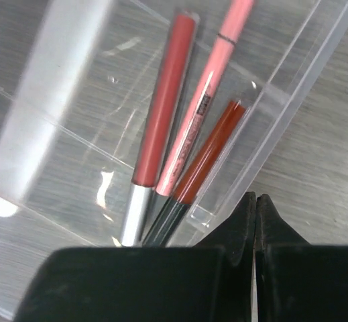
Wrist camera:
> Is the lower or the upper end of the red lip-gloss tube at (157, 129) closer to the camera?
upper
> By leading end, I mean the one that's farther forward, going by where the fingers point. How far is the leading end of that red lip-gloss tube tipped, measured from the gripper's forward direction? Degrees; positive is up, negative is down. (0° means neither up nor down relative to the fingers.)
52
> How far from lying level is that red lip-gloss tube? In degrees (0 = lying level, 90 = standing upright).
2 degrees
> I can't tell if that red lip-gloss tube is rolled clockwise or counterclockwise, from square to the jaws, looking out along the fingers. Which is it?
clockwise
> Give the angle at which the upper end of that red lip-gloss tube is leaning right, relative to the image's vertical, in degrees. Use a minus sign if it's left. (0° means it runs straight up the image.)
15
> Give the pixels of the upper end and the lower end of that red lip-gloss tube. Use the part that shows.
(188, 10) and (127, 246)
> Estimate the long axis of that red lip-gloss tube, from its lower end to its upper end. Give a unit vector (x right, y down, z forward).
x=0.25, y=-0.93, z=-0.27
